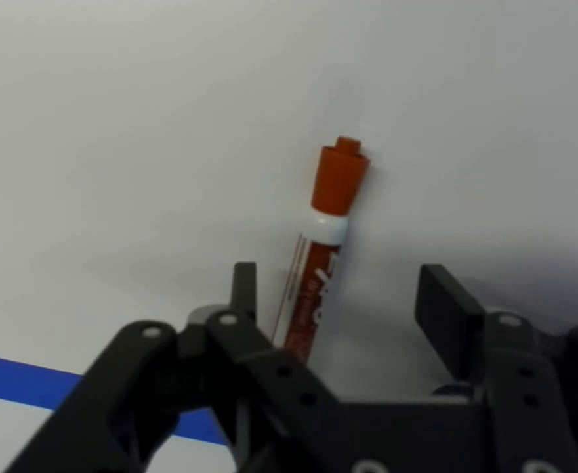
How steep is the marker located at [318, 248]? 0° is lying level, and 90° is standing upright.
0°

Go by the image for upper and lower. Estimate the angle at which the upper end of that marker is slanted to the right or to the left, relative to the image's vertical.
15° to the right

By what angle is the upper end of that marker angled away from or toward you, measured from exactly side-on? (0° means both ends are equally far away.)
19° toward me

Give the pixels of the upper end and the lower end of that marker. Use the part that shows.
[348, 137] and [288, 358]

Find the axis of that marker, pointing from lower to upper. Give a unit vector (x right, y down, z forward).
[0.23, -0.92, -0.30]

